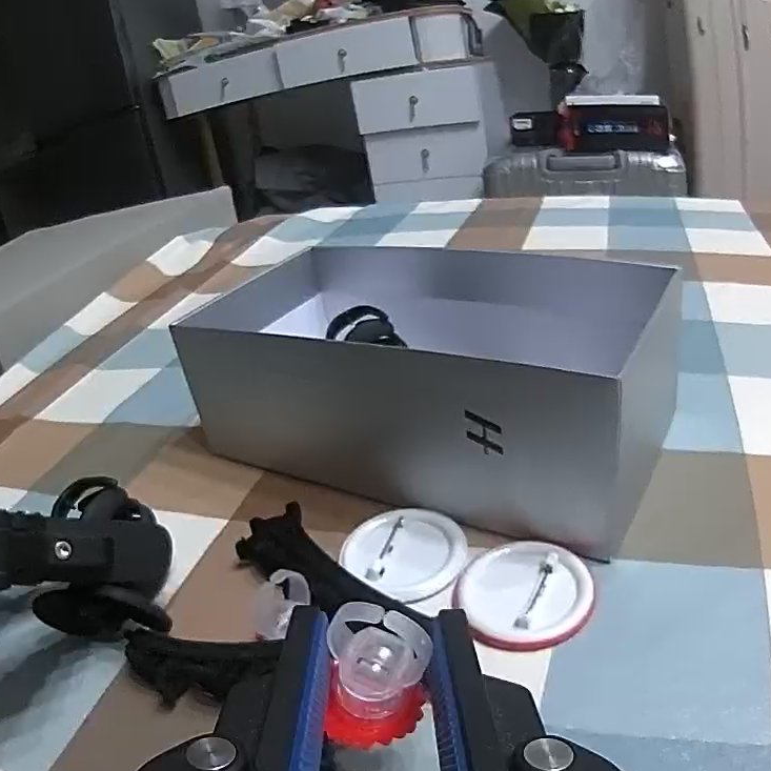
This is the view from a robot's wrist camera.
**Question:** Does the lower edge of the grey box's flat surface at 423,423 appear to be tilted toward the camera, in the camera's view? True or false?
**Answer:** False

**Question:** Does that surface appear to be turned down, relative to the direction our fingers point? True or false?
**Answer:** True

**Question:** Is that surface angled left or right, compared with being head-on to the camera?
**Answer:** Left

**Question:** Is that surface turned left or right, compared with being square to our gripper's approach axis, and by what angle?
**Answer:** Left by 36 degrees

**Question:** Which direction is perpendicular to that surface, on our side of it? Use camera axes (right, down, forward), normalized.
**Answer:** [-0.54, 0.46, -0.70]

